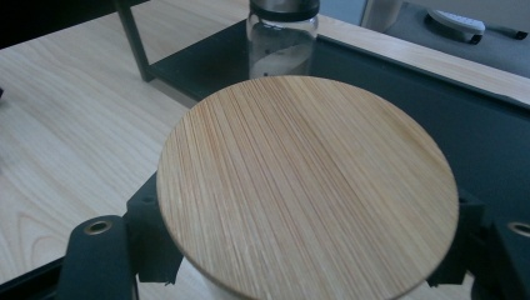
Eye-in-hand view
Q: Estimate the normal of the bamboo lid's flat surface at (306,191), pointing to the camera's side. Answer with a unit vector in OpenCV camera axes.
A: [0.00, -0.65, -0.76]
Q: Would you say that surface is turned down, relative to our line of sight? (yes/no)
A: no
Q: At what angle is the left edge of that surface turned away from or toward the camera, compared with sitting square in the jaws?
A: 0 degrees
